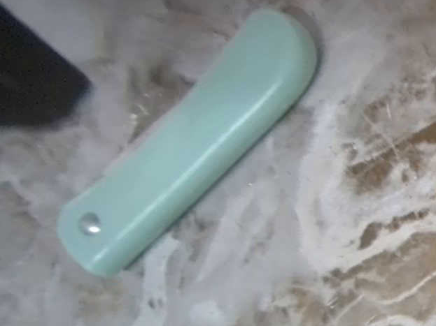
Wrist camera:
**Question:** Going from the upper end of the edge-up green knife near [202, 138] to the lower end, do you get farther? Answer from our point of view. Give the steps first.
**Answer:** Ends: lower [79, 268]; upper [305, 28]
Axis, upper to lower (right, down, forward): x=-0.55, y=0.72, z=0.42
Result: yes

